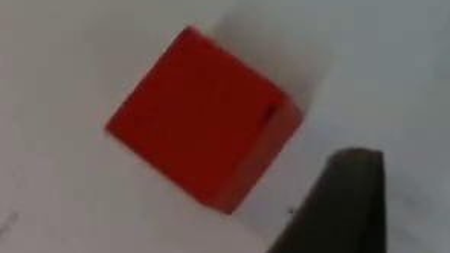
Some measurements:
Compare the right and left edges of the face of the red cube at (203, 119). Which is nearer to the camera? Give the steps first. Normal (right, down, forward): x=-0.19, y=-0.17, z=-0.97
Result: Right
